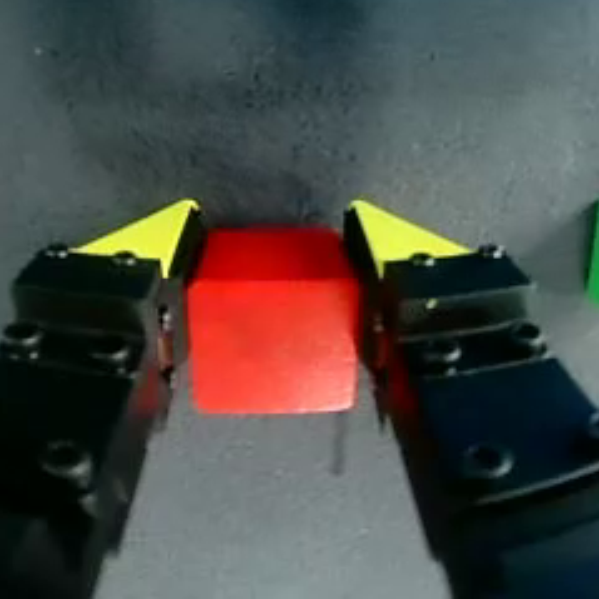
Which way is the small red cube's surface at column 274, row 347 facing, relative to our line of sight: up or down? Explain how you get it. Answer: Normal (right, down, forward): (0.02, 0.33, -0.95)
Result: Down.
